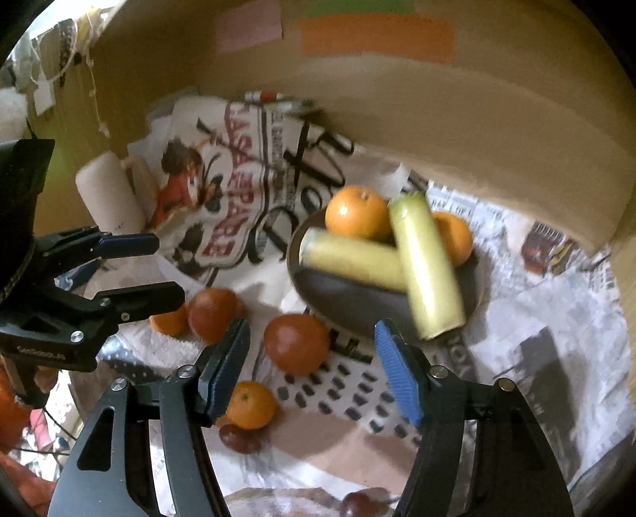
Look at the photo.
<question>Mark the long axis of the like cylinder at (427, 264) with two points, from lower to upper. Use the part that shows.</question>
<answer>(442, 336) and (405, 193)</answer>
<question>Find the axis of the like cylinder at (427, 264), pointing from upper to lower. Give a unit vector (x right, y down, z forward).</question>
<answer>x=0.11, y=0.92, z=-0.37</answer>
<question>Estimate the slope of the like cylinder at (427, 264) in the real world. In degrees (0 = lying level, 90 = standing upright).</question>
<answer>23°</answer>
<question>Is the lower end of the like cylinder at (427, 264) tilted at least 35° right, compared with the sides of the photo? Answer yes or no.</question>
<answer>no</answer>
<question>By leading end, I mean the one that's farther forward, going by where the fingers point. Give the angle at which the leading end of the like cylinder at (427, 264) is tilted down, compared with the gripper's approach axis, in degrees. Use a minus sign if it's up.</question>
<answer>-54</answer>
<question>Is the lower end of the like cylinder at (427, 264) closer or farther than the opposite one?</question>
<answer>closer</answer>
